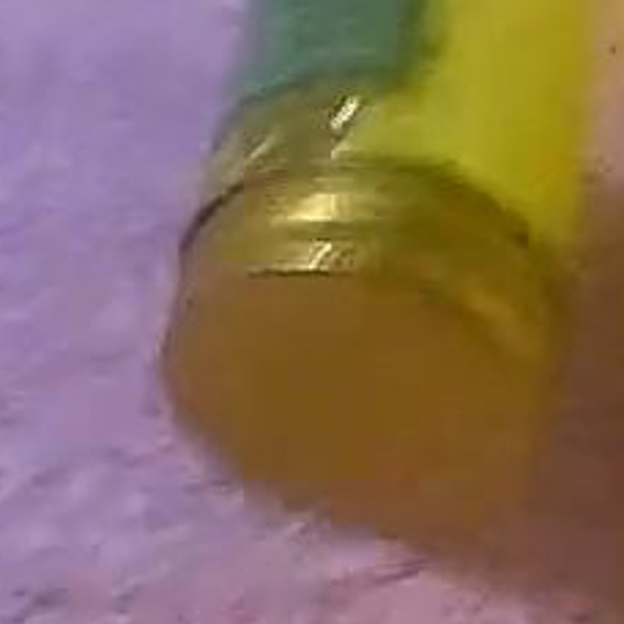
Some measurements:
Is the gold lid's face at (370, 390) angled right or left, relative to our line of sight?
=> left
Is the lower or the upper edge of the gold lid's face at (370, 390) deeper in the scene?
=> lower
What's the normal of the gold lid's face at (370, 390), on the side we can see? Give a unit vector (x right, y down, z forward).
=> x=-0.13, y=0.70, z=-0.70
